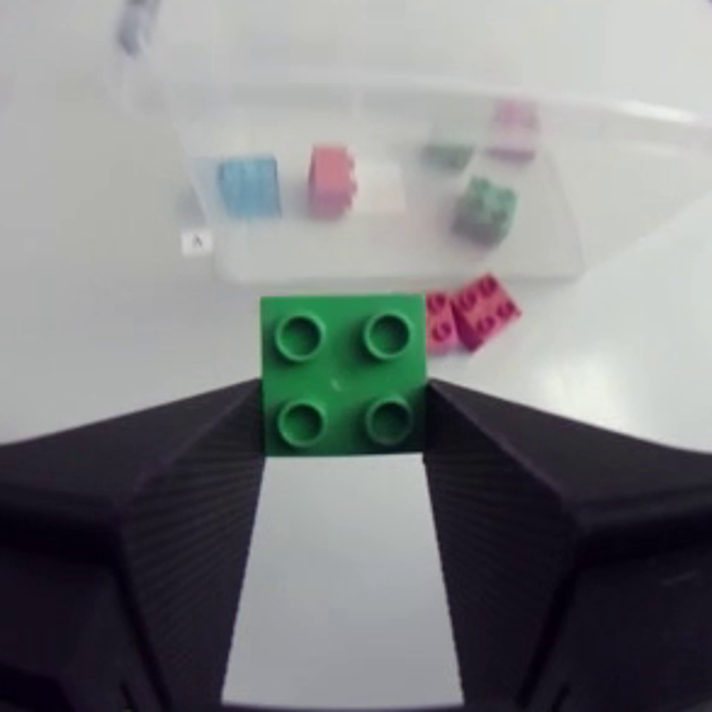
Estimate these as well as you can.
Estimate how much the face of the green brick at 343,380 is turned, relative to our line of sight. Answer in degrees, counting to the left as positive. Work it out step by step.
Normal (right, down, forward): [0.01, 0.08, -1.00]
Result: 1
